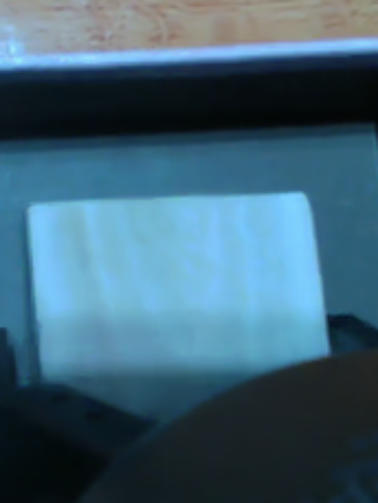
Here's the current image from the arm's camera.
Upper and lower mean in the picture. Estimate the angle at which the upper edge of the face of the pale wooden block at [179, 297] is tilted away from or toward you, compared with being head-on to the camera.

Toward by 4 deg

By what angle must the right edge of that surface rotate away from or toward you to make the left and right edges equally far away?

Turn it toward me by 7 deg

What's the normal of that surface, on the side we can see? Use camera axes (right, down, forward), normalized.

(0.13, 0.02, -0.99)

